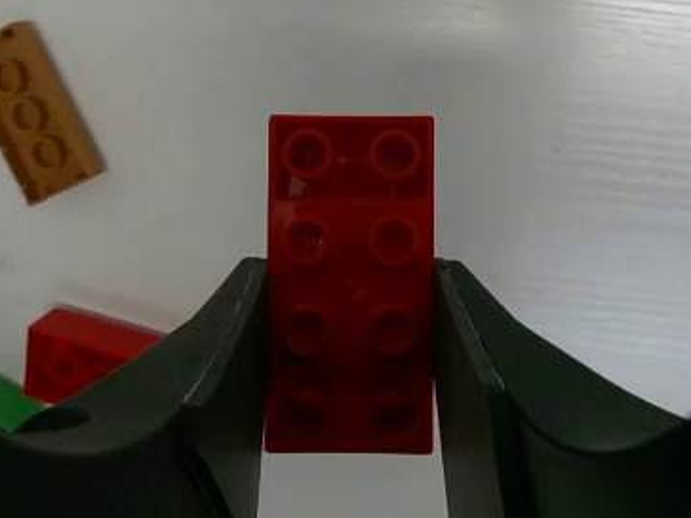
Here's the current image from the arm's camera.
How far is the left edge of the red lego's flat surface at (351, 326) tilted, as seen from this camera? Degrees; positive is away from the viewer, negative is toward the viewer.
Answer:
0
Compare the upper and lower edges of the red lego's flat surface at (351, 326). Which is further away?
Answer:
lower
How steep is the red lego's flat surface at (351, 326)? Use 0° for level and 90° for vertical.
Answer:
19 deg
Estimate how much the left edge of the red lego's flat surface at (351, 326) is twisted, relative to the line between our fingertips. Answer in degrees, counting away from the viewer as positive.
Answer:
-1
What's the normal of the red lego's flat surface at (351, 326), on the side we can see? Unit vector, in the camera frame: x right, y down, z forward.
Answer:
x=-0.01, y=0.12, z=-0.99
